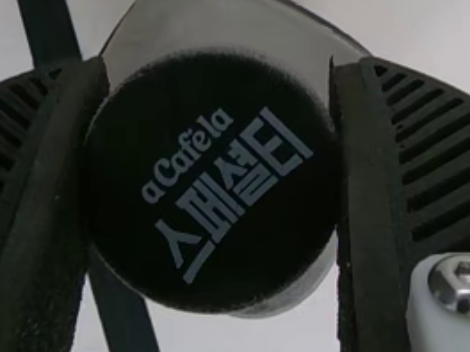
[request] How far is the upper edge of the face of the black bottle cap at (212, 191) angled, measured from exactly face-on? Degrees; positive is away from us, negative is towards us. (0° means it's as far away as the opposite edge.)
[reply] -16
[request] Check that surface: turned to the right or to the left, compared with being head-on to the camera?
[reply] To the left.
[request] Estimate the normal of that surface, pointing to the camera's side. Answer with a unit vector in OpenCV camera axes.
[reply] (-0.11, 0.26, -0.96)
